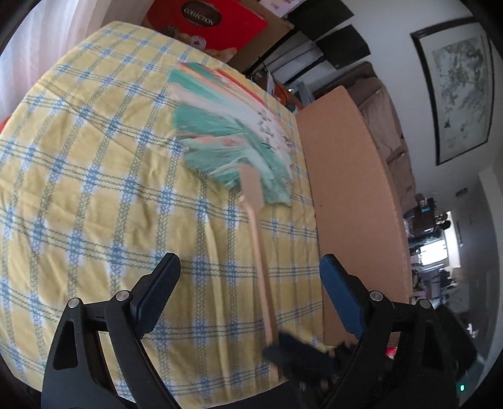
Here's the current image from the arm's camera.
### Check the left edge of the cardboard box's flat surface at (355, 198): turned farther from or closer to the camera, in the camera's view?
Farther from the camera

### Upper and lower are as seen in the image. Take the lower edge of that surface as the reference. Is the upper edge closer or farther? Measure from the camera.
Farther

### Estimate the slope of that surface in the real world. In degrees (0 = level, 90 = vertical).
88 degrees

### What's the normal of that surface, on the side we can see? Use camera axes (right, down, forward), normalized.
(-0.75, -0.22, -0.62)

